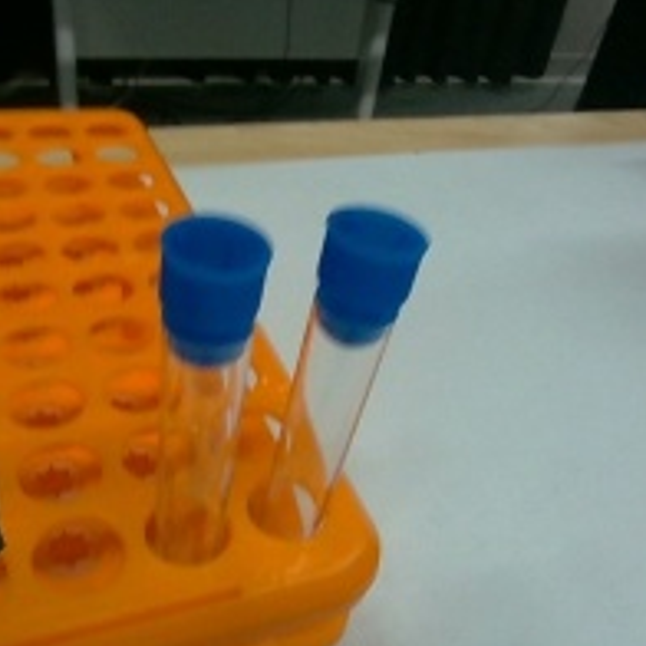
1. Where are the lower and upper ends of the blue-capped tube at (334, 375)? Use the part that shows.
(285, 538) and (384, 210)
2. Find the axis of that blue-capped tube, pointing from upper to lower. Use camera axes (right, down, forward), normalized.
(-0.20, 0.76, 0.61)
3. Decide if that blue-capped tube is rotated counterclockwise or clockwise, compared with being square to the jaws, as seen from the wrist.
clockwise
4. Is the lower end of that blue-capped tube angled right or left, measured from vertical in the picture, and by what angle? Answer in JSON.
{"direction": "left", "degrees": 17}
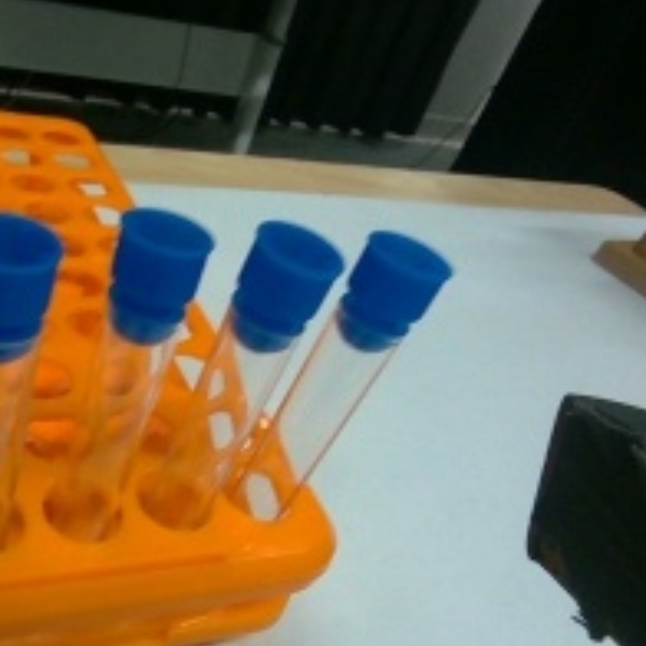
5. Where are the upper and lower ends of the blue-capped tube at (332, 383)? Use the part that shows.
(422, 244) and (248, 513)
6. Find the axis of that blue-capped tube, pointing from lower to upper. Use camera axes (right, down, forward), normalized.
(0.43, -0.76, -0.49)
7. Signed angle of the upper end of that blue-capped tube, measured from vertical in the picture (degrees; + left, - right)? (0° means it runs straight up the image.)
-33
